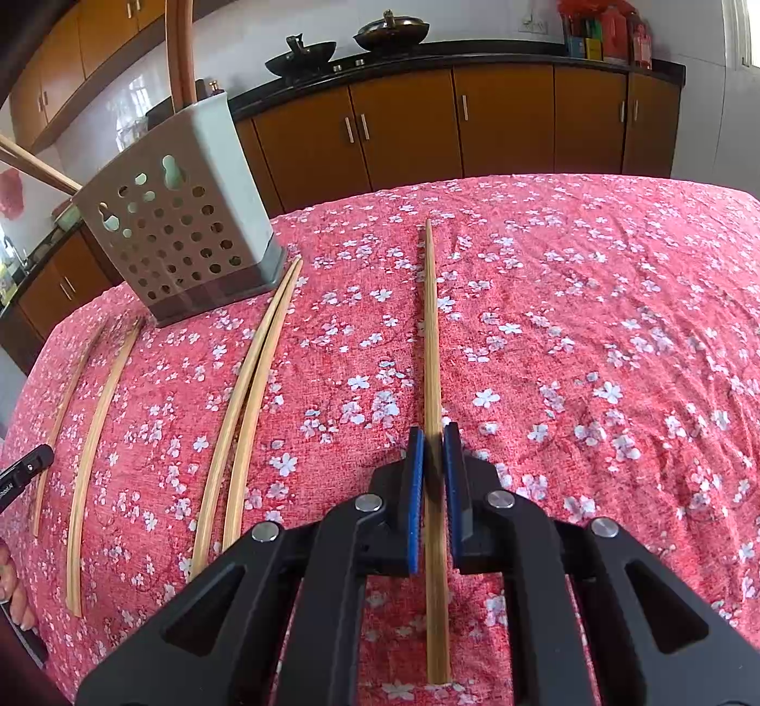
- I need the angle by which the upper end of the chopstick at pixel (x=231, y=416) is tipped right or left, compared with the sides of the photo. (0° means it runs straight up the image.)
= 17 degrees right
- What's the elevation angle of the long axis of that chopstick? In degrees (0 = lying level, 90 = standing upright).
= 0 degrees
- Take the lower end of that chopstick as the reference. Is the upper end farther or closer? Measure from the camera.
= Farther
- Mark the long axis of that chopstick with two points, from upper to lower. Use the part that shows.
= (x=297, y=256) and (x=197, y=581)
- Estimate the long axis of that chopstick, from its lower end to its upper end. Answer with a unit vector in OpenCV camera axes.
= (0.09, -0.77, 0.64)
